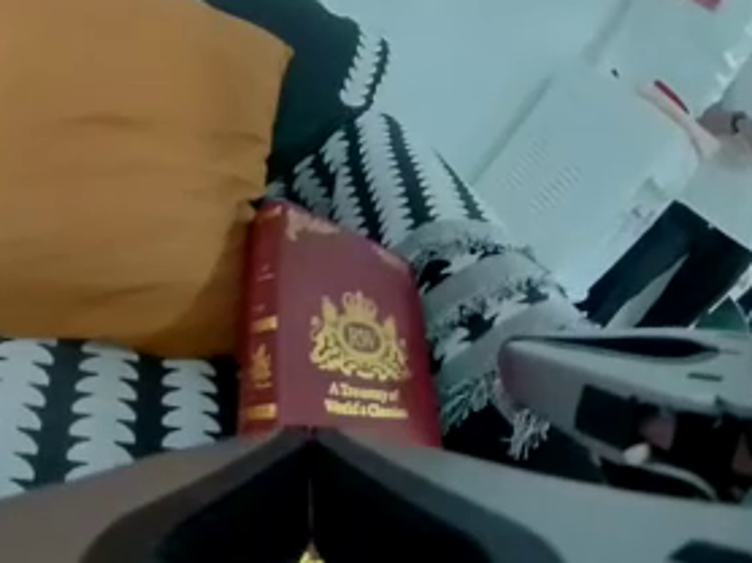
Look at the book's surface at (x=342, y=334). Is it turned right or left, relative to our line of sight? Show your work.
Normal (right, down, forward): (0.69, -0.36, -0.62)
Result: Right.
